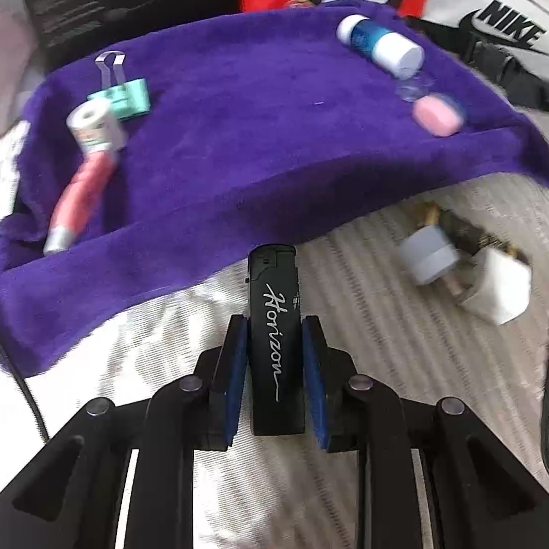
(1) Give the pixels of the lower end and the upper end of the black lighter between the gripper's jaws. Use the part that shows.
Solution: (277, 435) and (273, 244)
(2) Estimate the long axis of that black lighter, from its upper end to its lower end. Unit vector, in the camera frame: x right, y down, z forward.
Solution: [0.02, 0.94, -0.34]
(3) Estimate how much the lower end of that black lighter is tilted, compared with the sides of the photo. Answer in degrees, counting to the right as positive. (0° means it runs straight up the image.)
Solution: 1
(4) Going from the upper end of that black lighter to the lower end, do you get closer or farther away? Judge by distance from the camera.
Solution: closer
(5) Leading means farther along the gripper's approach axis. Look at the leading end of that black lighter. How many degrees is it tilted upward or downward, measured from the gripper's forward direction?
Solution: 49 deg up
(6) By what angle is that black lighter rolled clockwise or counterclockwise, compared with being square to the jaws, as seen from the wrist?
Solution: 1 deg CCW
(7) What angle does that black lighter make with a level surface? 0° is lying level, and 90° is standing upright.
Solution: 2 deg
